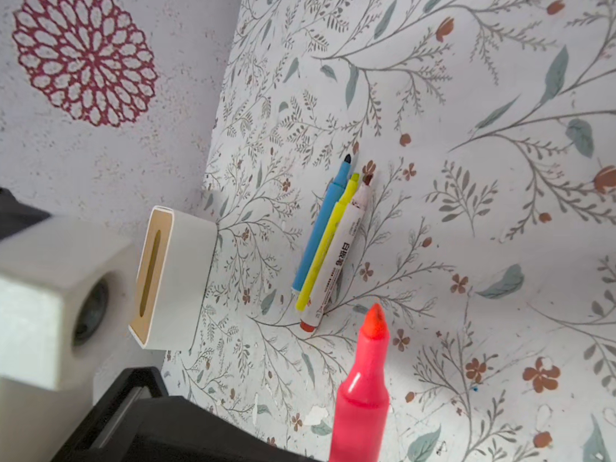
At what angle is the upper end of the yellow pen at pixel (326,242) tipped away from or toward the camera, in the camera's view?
5° toward

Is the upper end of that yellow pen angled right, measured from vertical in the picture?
yes

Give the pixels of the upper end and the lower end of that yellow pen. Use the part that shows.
(356,171) and (297,309)

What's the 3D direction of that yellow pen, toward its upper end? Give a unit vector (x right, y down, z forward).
(0.41, -0.91, -0.09)

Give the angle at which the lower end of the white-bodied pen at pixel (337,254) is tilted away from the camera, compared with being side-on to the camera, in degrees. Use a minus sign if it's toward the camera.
8

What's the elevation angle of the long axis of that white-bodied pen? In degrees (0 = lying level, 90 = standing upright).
1°

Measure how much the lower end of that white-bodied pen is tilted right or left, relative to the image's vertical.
23° left

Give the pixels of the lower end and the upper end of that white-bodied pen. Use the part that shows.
(305,331) and (370,175)

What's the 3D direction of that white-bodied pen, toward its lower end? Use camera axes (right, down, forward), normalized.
(-0.39, 0.91, 0.11)

